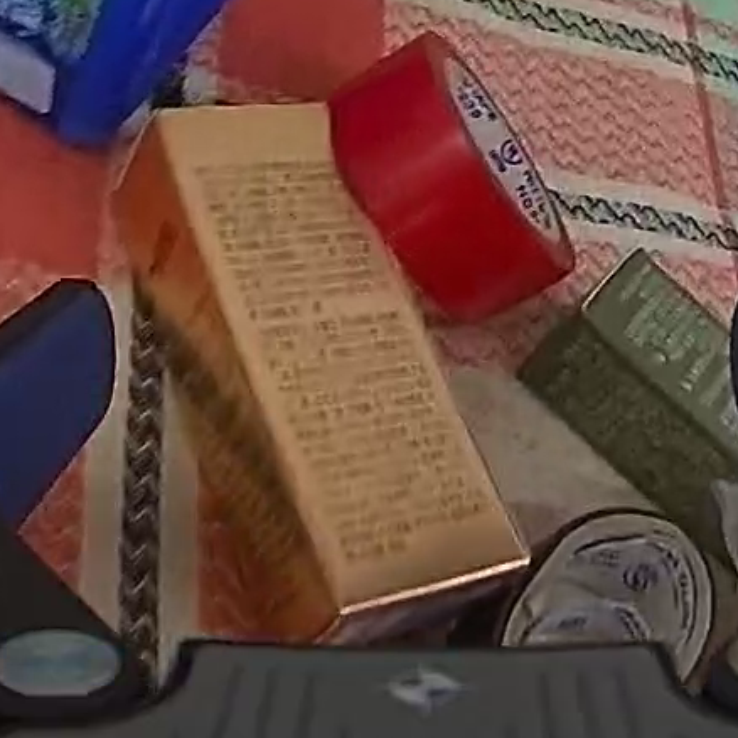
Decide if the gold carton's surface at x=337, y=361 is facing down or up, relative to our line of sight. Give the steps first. Normal (right, down, forward): x=0.38, y=-0.44, z=-0.81
Result: Up
